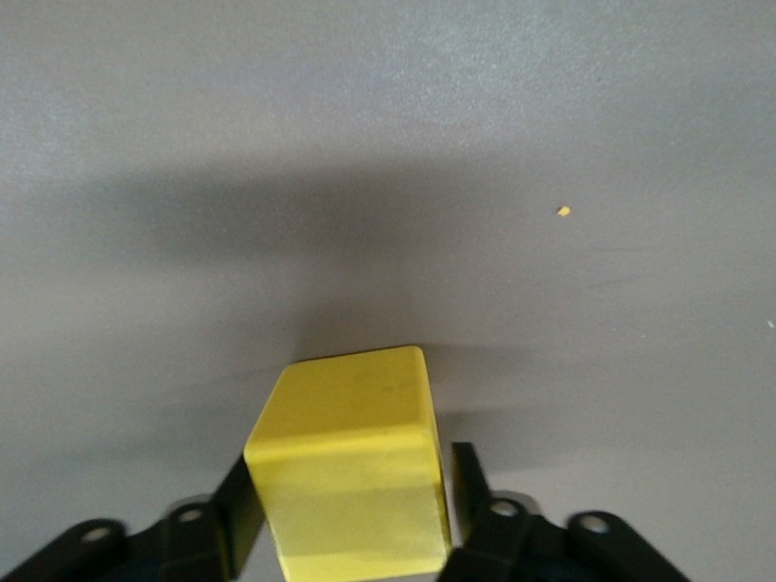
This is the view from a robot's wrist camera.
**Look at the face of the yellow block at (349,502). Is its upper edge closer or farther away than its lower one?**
Closer.

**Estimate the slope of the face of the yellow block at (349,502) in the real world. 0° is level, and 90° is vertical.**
2°.

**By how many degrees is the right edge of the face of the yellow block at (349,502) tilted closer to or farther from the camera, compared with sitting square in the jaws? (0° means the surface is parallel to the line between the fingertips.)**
2° closer to the camera.

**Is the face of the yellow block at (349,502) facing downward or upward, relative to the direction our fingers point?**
Downward.

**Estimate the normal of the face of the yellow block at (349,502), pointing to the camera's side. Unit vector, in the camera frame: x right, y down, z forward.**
(-0.03, 0.28, -0.96)

